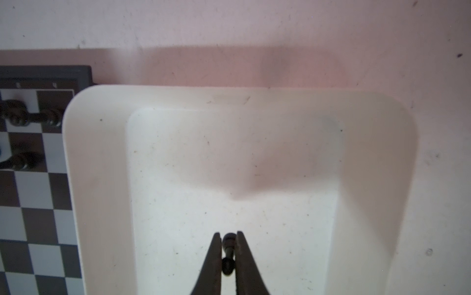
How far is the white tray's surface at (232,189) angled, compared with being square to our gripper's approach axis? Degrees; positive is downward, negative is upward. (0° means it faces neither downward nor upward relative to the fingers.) -17
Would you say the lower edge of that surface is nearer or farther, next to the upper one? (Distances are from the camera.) Farther.
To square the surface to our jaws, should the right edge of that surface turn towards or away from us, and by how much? Turn it 5 degrees away from us.
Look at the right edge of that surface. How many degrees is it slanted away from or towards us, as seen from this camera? 2 degrees towards us.
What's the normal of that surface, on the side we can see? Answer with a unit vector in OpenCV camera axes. x=-0.02, y=0.17, z=-0.99
